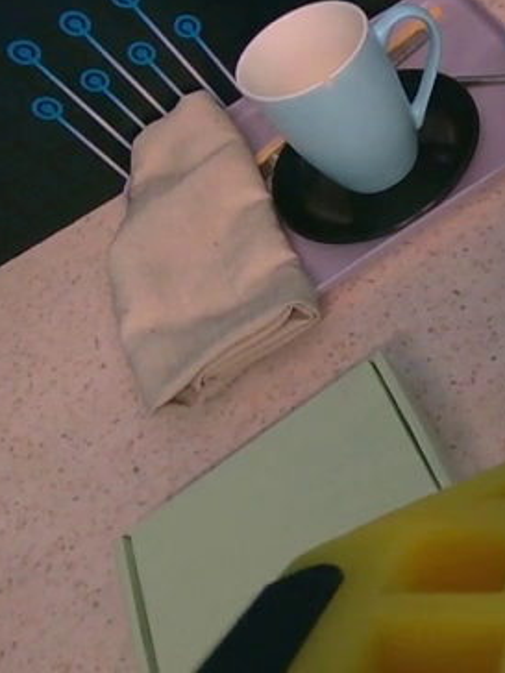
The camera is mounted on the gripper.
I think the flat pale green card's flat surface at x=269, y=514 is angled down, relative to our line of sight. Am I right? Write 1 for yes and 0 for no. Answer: 0
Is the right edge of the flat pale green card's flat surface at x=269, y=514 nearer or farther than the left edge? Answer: nearer
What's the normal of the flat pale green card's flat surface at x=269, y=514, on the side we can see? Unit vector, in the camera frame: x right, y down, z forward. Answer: [-0.56, -0.45, -0.70]
